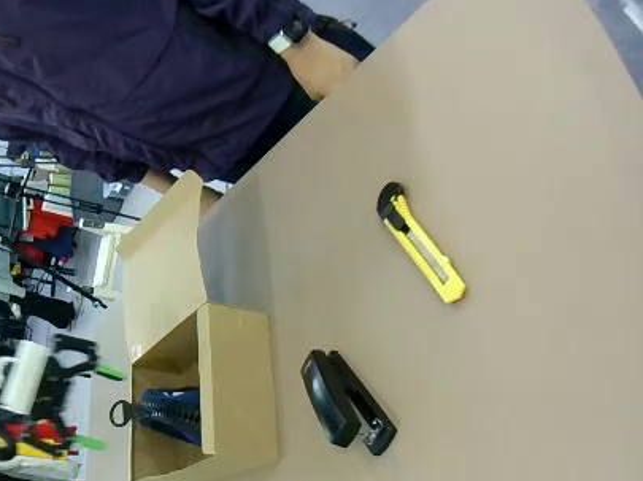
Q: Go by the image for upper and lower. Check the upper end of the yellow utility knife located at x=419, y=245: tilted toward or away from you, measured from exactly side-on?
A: Away from me
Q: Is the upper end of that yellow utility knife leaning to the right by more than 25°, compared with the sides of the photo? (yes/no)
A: No
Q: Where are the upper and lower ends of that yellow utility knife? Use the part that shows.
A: x=377, y=192 and x=458, y=299
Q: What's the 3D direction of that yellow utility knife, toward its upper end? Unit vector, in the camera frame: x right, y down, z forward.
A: x=-0.39, y=-0.62, z=0.68
